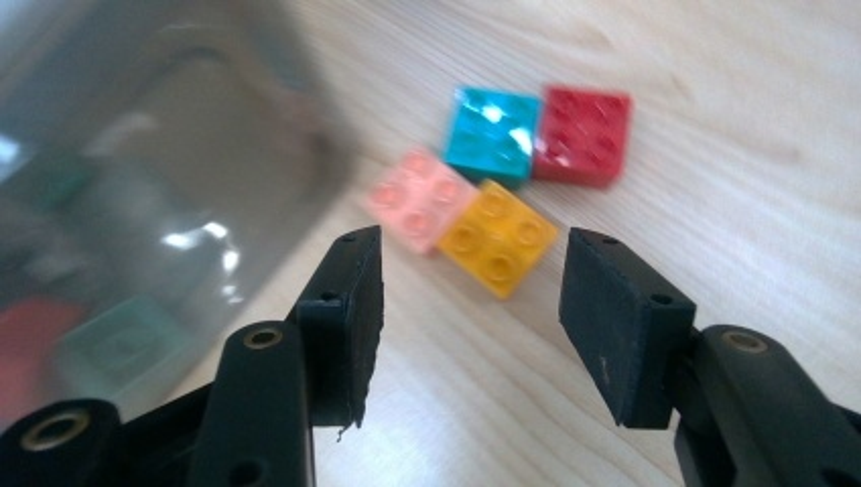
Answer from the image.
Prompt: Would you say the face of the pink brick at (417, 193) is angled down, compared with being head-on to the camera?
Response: Nope

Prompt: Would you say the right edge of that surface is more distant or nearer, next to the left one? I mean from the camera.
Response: Nearer

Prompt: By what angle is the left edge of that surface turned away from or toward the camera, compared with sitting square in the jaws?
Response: Away by 8 deg

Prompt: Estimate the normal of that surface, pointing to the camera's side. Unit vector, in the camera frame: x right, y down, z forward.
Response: [-0.13, -0.16, -0.98]

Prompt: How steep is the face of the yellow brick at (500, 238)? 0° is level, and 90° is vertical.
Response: 3 deg

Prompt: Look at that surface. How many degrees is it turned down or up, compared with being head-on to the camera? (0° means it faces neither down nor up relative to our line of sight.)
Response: Up by 8 deg

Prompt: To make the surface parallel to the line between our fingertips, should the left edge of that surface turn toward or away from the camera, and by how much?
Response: Turn it toward the camera by 9 deg

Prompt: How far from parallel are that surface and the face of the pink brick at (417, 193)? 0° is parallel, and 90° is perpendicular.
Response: 2 deg

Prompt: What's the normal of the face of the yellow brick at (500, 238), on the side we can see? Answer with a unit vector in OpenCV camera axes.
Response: [-0.15, -0.13, -0.98]

